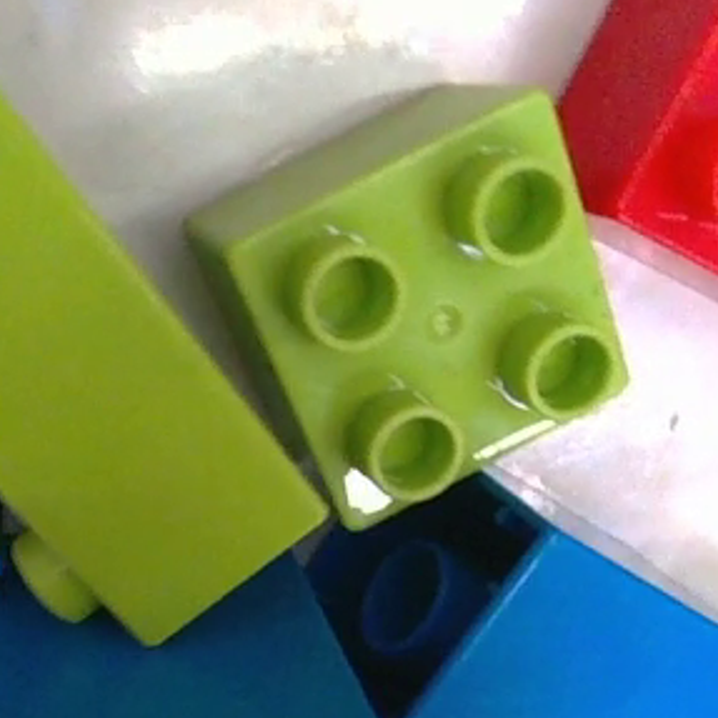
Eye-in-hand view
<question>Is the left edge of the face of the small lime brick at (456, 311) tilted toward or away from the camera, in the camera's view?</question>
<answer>toward the camera</answer>
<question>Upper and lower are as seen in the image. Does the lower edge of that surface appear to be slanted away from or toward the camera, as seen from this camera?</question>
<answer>away from the camera</answer>
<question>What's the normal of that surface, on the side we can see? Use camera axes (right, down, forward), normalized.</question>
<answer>(0.35, 0.20, -0.92)</answer>
